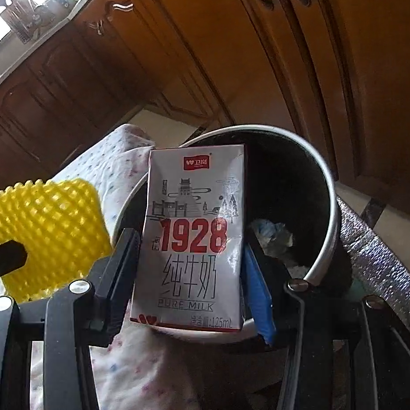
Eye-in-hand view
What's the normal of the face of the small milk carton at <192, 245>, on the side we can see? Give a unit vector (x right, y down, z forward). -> [-0.19, -0.29, -0.94]
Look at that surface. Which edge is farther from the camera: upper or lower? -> The upper edge
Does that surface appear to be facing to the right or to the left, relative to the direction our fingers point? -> To the left
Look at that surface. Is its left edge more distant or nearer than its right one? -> More distant
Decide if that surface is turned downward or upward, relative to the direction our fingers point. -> Upward
